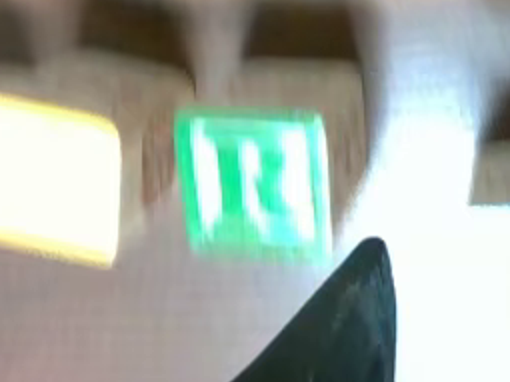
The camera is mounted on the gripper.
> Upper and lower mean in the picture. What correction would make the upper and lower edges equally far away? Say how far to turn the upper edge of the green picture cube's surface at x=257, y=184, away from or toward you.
Turn it 27° away from me.
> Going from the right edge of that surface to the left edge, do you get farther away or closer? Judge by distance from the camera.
Farther away.
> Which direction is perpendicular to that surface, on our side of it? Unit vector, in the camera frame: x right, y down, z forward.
[-0.37, 0.43, -0.82]
